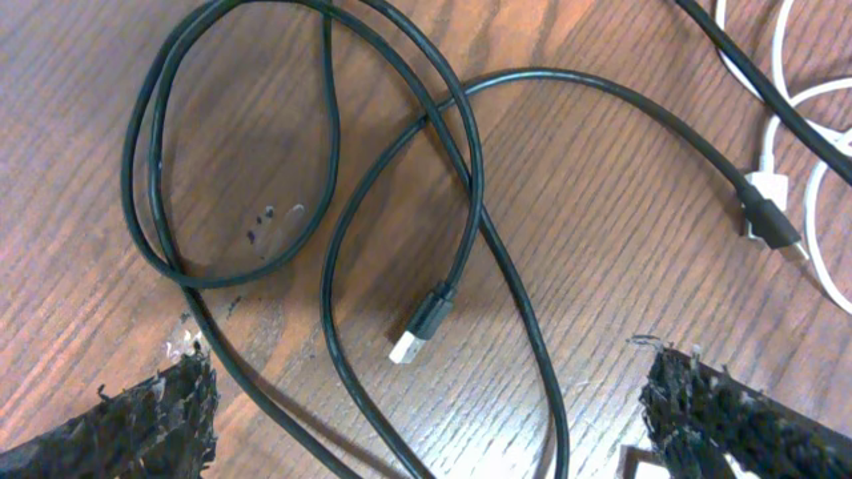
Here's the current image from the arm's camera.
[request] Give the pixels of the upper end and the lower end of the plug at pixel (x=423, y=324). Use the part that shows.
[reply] (x=451, y=287) and (x=395, y=363)
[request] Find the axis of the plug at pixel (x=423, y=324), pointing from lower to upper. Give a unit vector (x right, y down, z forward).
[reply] [0.59, -0.79, 0.16]
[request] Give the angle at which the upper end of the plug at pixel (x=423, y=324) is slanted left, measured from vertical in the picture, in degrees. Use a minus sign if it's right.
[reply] -36
